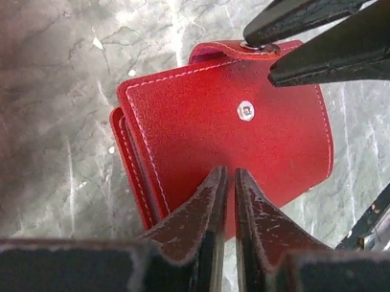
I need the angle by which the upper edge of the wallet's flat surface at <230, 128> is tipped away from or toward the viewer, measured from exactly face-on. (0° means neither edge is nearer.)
4 deg away
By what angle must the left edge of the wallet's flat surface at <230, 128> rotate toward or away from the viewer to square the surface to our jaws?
turn it 39 deg away from the viewer
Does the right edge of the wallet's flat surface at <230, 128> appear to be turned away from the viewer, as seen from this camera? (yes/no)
yes
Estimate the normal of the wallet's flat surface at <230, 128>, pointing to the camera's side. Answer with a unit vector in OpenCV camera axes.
[0.53, -0.02, -0.85]
